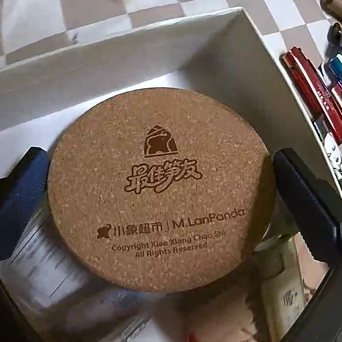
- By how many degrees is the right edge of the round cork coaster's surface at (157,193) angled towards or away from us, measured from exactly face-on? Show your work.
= Normal (right, down, forward): (0.04, -0.31, -0.95)
Result: 0°
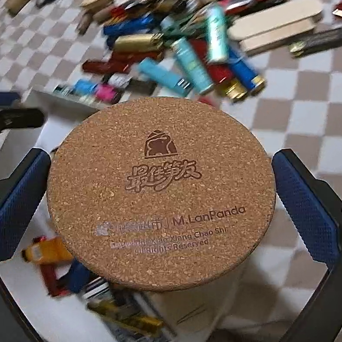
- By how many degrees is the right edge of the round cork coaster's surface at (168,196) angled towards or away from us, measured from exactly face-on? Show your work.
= Normal (right, down, forward): (0.01, -0.41, -0.91)
Result: 0°
